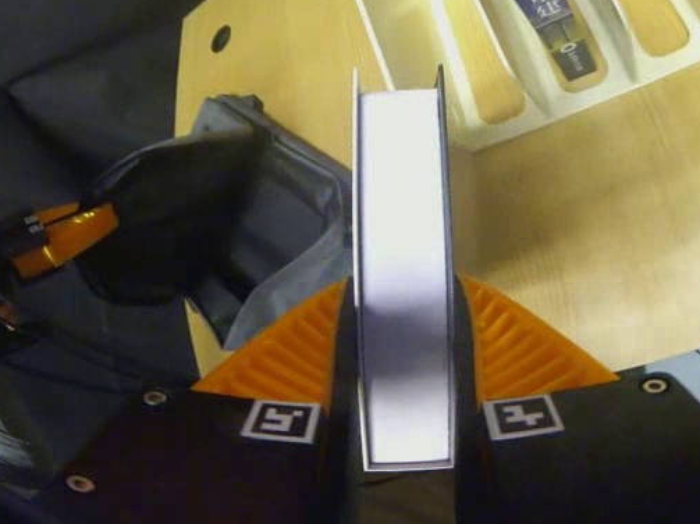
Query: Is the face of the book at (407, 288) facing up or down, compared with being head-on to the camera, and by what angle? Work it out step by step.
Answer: Normal (right, down, forward): (-0.12, -0.06, -0.99)
Result: 0 degrees
